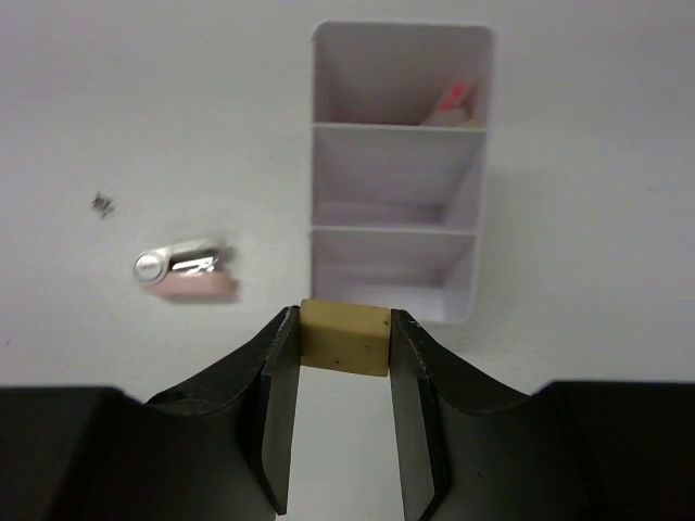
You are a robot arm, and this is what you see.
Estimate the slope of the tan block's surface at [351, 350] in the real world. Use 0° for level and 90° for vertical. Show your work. Normal (right, down, forward): x=-0.21, y=0.52, z=-0.83
Up: x=-0.02, y=-0.23, z=-0.97
Result: 47 degrees
